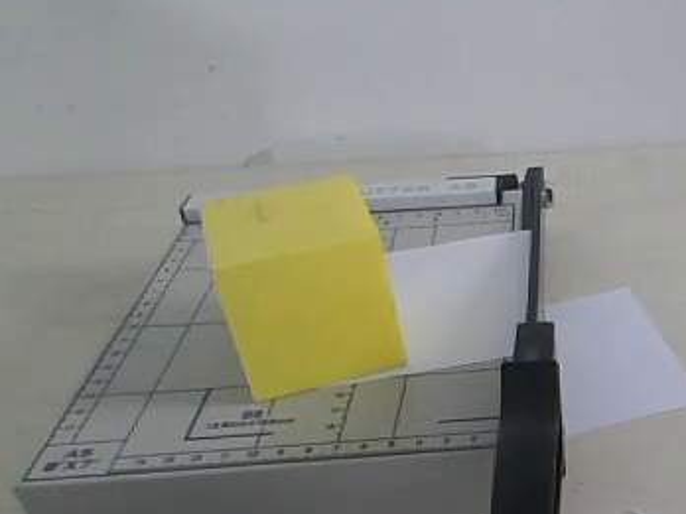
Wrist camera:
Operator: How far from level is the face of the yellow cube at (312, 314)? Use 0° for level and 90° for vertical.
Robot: 89 deg.
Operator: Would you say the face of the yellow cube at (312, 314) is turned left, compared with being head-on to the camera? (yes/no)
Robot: No.
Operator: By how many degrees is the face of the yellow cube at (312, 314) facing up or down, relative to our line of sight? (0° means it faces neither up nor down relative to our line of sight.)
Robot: Down by 29 deg.
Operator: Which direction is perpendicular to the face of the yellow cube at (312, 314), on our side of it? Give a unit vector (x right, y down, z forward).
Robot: x=0.15, y=0.43, z=-0.89
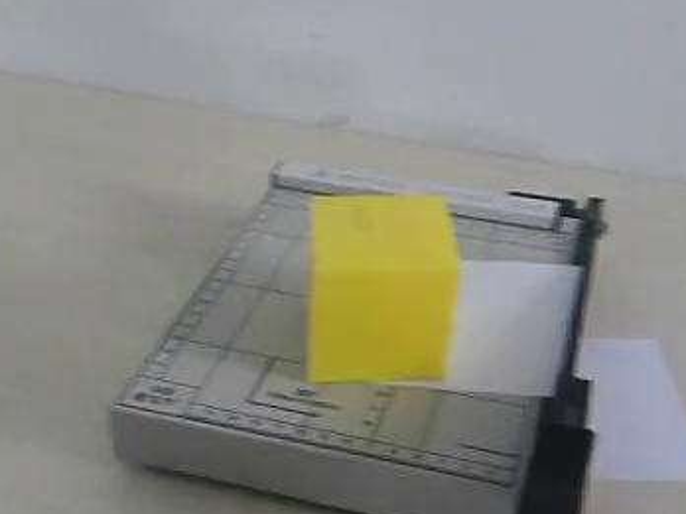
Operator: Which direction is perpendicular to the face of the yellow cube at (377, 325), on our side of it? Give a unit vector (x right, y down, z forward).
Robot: x=0.04, y=0.55, z=-0.84
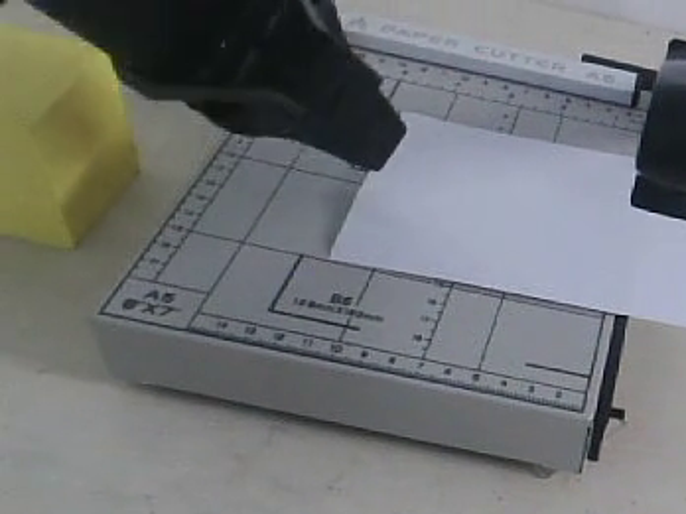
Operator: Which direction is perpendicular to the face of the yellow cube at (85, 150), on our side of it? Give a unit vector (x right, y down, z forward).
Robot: x=0.94, y=0.12, z=-0.33
